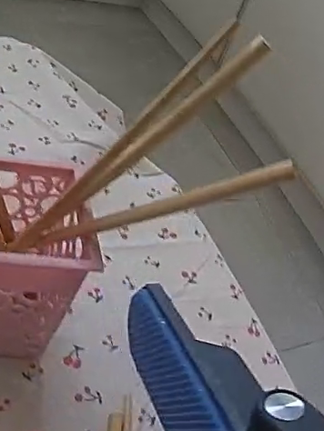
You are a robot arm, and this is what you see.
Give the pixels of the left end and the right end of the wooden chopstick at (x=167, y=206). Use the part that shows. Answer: (x=38, y=240) and (x=294, y=168)
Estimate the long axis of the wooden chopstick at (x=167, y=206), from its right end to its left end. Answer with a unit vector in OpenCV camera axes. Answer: [-0.83, 0.21, 0.51]
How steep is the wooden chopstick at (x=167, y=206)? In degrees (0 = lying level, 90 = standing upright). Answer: 52 deg.
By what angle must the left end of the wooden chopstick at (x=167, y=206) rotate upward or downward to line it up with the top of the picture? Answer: Turn it upward by 16 deg.
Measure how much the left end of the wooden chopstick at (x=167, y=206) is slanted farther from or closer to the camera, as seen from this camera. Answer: Farther from the camera by 32 deg.
